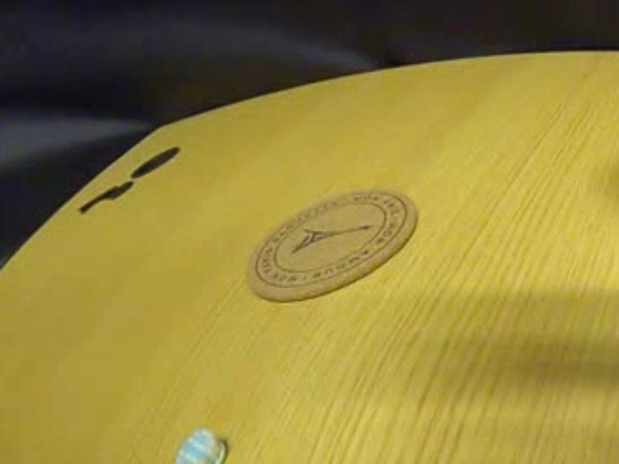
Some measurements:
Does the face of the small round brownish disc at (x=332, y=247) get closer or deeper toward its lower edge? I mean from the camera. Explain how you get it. Normal (right, down, forward): (-0.38, -0.80, -0.47)
Result: Closer.
